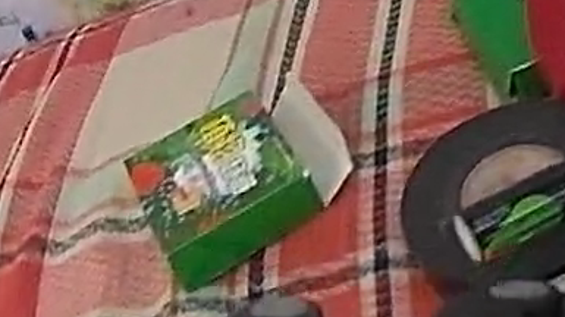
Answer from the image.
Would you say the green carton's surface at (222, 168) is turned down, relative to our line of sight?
no

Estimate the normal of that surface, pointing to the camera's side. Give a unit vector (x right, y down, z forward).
(-0.35, -0.69, -0.64)

